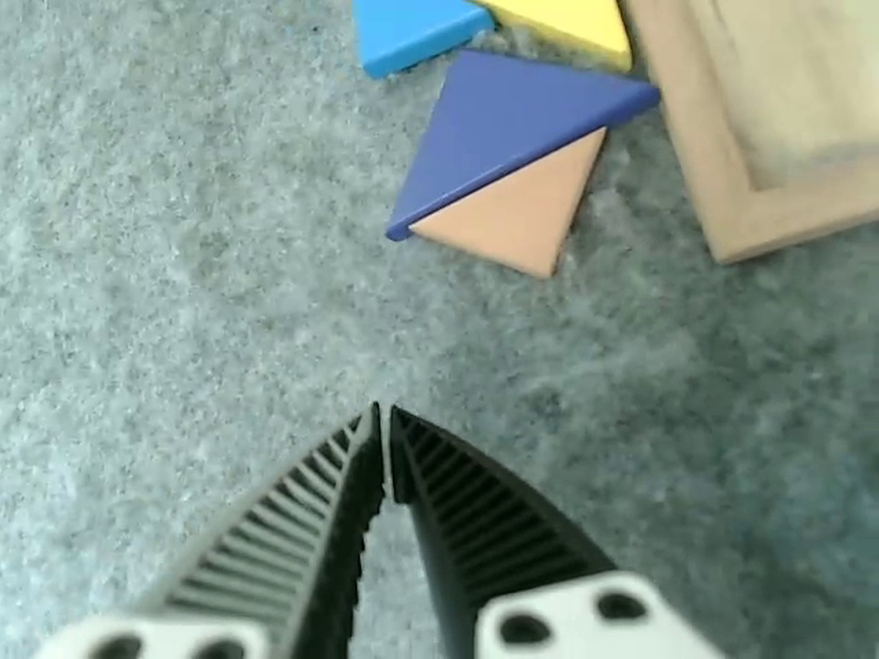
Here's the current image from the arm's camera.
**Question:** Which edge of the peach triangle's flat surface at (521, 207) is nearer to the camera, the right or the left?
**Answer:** right

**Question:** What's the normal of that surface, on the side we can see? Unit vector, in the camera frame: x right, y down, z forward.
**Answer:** x=-0.34, y=-0.05, z=-0.94

